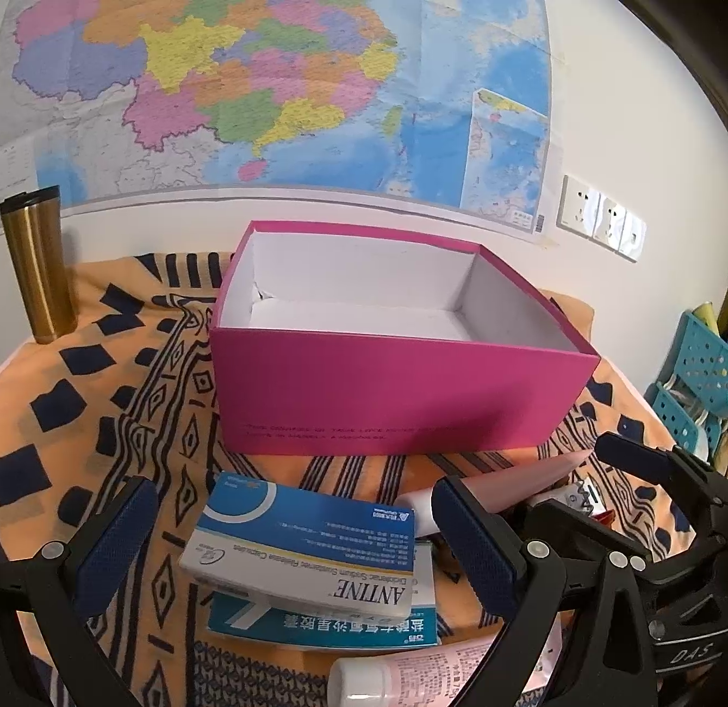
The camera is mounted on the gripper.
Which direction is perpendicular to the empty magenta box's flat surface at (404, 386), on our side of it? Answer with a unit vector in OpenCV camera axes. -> (0.16, 0.60, -0.78)
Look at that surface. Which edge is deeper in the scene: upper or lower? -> The lower edge
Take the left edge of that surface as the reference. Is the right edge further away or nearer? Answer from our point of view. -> Further away
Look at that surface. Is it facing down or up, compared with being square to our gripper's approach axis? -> Down
